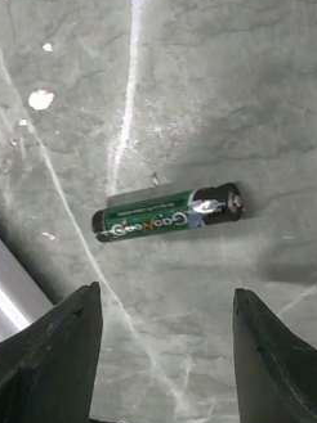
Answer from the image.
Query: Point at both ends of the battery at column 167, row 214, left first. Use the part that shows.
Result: column 92, row 227 and column 242, row 201
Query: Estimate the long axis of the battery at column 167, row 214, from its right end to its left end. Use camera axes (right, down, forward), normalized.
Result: [-0.88, 0.16, 0.46]
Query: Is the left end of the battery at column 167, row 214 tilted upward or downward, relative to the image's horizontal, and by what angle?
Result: 10 degrees downward.
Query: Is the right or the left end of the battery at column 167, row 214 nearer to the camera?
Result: The right end.
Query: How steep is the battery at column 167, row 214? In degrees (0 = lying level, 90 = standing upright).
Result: 3 degrees.
